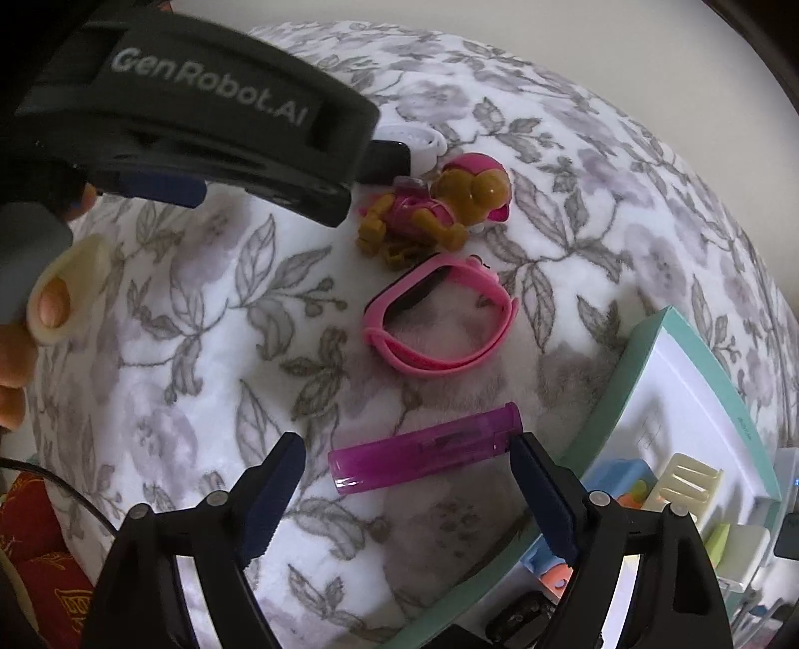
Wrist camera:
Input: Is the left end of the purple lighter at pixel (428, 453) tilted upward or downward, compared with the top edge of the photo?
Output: down
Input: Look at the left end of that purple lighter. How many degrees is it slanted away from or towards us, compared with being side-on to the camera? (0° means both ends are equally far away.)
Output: towards by 2 deg
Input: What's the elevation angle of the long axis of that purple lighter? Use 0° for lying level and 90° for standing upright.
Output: 0 deg
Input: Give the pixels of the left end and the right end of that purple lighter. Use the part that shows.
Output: (331, 475) and (523, 423)
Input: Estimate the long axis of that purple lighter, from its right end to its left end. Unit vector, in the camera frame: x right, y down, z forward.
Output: [-0.97, 0.25, -0.05]
